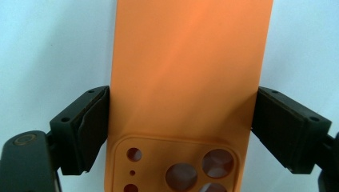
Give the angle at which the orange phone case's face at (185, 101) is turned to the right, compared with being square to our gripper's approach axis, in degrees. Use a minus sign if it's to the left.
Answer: 0
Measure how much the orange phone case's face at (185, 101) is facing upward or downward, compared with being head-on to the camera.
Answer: Down by 7 deg.
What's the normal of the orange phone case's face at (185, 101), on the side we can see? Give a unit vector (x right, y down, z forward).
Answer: (0.01, 0.09, -1.00)
